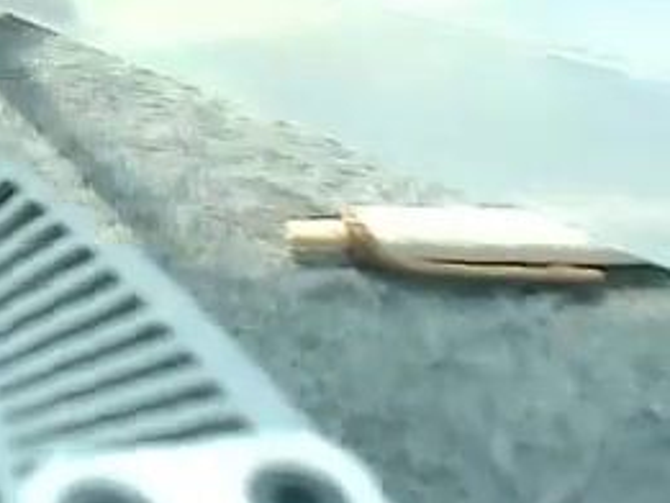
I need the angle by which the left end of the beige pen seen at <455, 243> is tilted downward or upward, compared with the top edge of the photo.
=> 5° up.
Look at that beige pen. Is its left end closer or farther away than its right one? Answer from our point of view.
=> Closer.
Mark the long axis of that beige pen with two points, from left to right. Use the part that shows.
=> <286, 227> and <642, 259>
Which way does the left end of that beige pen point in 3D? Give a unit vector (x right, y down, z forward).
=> [-0.97, -0.05, -0.25]
